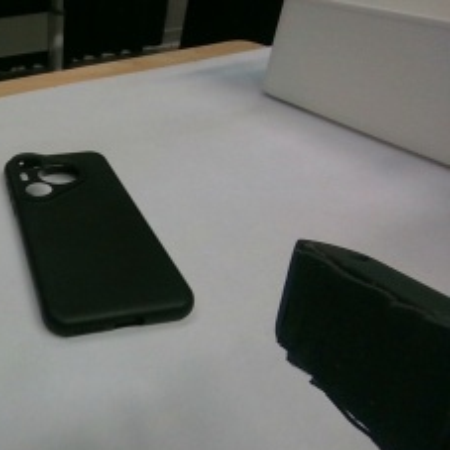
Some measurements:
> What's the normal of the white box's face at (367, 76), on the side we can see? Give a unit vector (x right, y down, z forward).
[-0.67, 0.33, -0.66]
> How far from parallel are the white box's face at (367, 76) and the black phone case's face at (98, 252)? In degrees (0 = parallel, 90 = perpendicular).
87 deg
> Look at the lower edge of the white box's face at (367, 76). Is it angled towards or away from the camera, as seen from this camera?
Away
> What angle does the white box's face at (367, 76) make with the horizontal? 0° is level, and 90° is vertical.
87 deg
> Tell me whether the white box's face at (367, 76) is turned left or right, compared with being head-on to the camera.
Left
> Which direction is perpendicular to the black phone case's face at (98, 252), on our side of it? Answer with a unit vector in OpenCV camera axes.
[0.26, -0.79, -0.56]
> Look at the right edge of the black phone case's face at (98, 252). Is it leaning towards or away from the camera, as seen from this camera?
Away
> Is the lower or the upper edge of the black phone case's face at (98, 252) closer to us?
Lower
